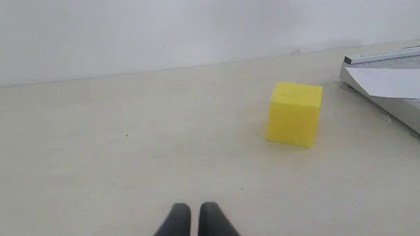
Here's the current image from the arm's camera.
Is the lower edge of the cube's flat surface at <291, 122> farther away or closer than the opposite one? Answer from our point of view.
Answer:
Farther away.
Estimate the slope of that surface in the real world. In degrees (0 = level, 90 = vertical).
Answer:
87 deg.
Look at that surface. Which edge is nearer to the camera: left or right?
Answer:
The right edge.
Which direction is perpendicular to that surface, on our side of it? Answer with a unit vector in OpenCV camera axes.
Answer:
x=-0.38, y=0.42, z=-0.83
